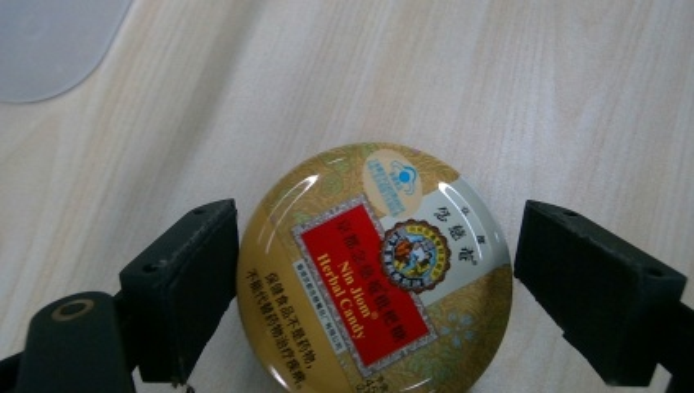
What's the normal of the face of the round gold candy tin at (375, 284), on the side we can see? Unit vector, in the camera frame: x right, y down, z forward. (0.01, -0.16, -0.99)
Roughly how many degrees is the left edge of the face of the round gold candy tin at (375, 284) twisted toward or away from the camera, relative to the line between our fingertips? 0°
